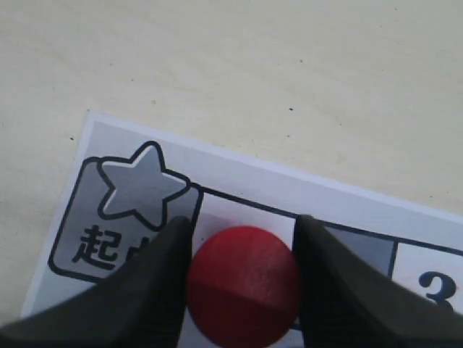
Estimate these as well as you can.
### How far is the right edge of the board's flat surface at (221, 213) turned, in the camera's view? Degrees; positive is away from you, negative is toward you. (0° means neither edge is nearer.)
6

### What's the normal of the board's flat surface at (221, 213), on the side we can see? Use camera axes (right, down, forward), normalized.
x=0.13, y=-0.11, z=-0.98

